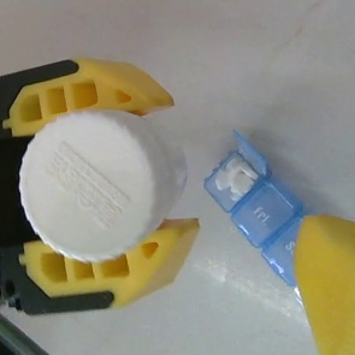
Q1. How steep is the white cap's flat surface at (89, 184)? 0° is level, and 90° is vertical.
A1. 33 degrees

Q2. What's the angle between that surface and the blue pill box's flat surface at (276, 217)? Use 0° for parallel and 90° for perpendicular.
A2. 21 degrees

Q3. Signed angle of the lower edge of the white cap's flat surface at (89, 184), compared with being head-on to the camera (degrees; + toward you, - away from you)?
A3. -1

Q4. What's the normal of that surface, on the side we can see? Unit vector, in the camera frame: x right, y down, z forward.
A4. [-0.02, 0.01, -1.00]

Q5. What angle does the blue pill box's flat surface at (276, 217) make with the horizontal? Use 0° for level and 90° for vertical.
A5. 16 degrees

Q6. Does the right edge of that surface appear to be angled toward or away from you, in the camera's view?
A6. toward

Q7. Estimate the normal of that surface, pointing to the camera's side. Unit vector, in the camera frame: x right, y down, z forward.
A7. [-0.38, -0.04, -0.92]

